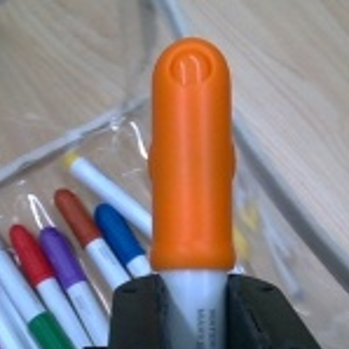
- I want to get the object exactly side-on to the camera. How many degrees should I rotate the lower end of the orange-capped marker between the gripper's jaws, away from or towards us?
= Turn it away from us by 18°
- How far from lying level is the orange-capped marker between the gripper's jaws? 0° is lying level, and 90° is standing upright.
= 11°
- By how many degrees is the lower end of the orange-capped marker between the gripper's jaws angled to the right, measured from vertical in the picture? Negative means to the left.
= -1
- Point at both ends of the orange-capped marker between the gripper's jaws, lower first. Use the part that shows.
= (192, 270) and (195, 38)
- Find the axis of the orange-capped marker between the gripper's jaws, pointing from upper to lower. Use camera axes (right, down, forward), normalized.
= x=-0.01, y=0.96, z=-0.27
